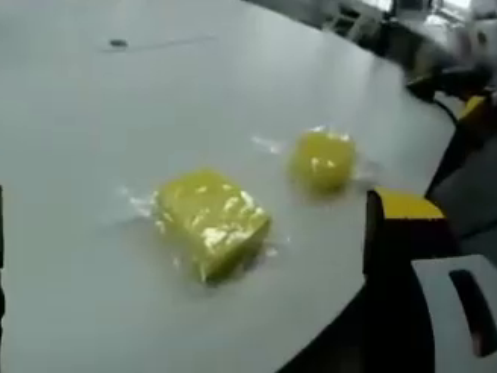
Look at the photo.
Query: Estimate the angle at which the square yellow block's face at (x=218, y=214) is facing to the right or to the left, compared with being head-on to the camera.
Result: 16° to the right.
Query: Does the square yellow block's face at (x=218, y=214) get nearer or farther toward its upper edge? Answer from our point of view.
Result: Farther.
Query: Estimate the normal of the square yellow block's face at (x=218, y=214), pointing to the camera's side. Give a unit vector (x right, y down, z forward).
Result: x=0.26, y=-0.66, z=-0.71
